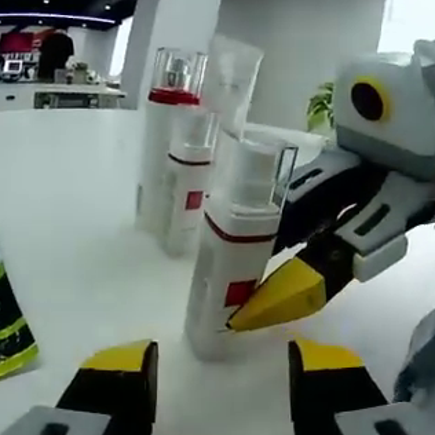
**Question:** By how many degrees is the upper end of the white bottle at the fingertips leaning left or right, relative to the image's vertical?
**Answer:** 18° right

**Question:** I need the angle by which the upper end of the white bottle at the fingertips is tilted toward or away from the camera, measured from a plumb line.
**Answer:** 2° away from the camera

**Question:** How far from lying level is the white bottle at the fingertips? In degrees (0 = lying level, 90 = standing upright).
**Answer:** 87°

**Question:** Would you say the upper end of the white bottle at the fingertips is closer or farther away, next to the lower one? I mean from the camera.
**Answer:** closer

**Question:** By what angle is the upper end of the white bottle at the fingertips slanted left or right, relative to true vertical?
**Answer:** 3° right

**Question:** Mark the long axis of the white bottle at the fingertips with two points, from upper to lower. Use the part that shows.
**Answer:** (267, 137) and (196, 357)

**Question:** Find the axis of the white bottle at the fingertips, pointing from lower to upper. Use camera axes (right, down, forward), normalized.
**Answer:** x=0.25, y=-0.89, z=-0.39

